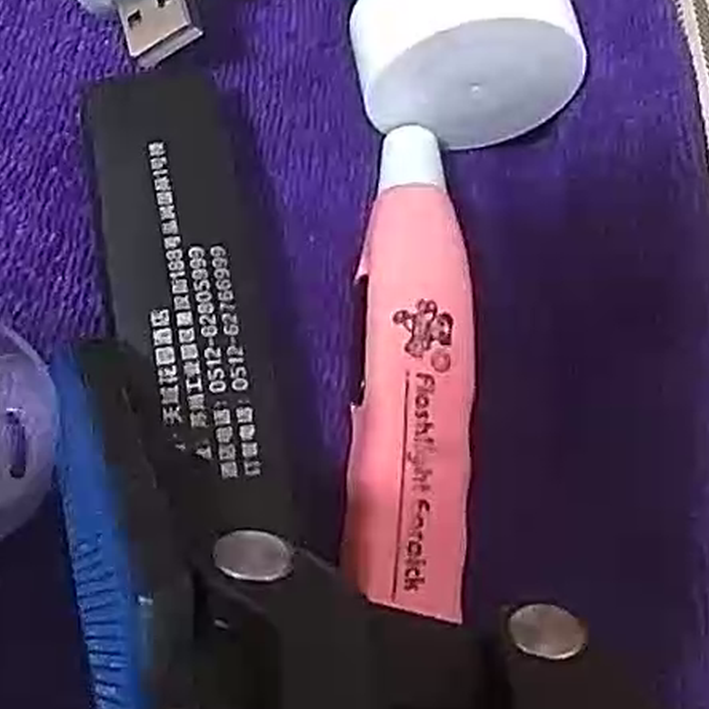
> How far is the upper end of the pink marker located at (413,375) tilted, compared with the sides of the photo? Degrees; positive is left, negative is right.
-1
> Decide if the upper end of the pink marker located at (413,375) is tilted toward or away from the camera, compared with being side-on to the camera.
away
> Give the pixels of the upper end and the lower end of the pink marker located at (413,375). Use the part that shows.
(407,128) and (399,622)
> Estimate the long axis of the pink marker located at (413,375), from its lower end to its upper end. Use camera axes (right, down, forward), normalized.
x=0.01, y=-0.94, z=0.35
